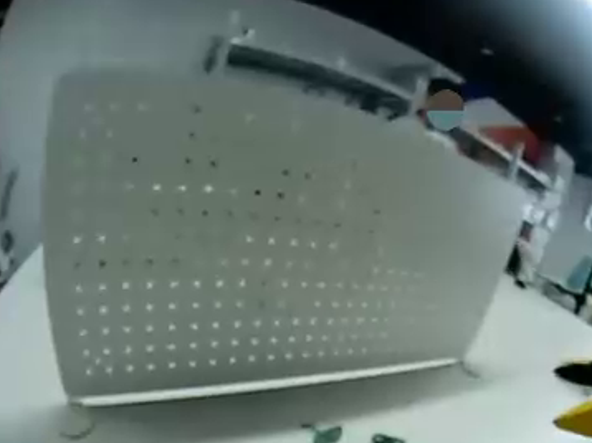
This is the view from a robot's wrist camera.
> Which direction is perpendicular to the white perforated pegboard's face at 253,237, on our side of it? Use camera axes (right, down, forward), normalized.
[0.40, 0.24, -0.88]
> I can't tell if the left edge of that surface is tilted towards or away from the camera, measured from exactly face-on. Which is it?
Towards the camera.
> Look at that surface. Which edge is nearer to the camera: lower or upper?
The upper edge.
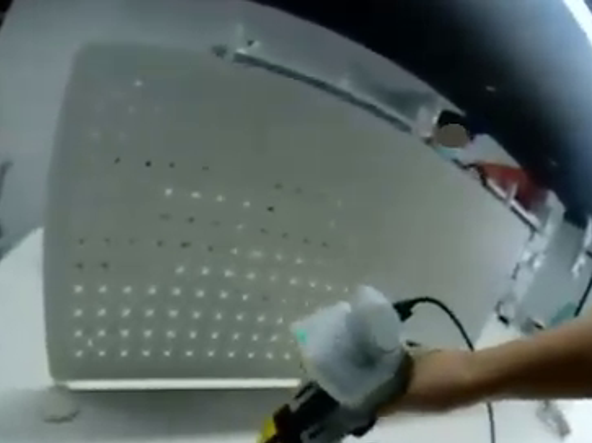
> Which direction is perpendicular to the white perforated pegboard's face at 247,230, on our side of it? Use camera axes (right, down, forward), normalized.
[0.41, 0.24, -0.88]
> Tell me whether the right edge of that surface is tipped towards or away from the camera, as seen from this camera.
Away from the camera.
